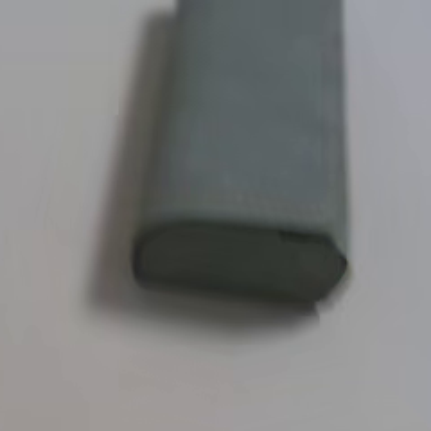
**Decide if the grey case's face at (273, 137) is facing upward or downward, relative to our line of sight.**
upward

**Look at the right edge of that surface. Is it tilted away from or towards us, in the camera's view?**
away from us

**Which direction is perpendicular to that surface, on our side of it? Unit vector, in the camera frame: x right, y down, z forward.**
[0.24, -0.72, -0.66]

